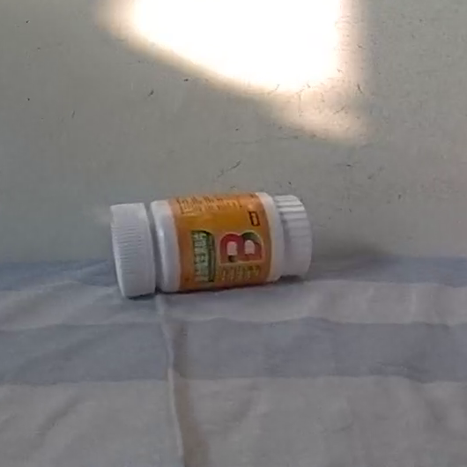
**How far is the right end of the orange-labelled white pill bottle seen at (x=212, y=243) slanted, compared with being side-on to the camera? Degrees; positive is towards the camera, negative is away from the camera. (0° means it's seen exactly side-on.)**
-12

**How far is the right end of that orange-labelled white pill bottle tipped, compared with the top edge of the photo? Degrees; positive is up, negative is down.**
9

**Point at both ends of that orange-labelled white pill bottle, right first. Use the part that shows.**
(x=311, y=229) and (x=114, y=261)

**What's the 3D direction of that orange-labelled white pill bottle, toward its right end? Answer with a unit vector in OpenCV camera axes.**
x=0.96, y=-0.16, z=0.23

